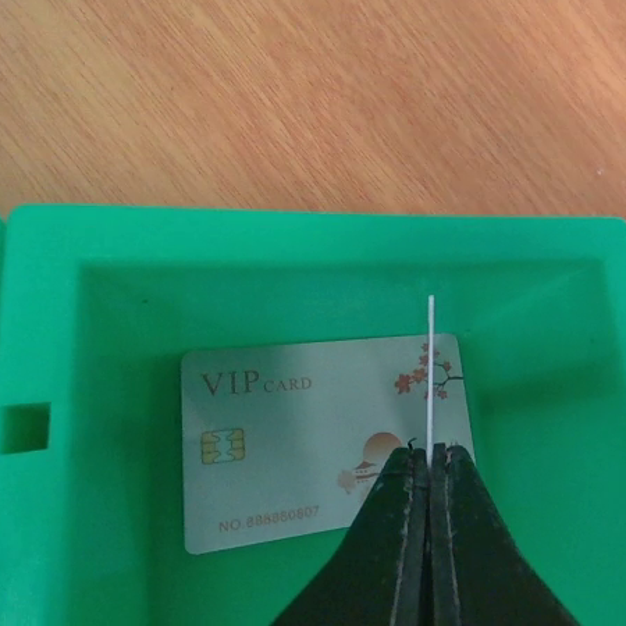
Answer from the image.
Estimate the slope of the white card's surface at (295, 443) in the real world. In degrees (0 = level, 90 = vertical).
2 degrees
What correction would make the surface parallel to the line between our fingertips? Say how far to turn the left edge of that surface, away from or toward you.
turn it 19 degrees away from me
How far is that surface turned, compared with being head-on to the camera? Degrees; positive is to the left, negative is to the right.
-6
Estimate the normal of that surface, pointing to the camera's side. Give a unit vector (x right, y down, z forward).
[0.13, -0.24, -0.96]
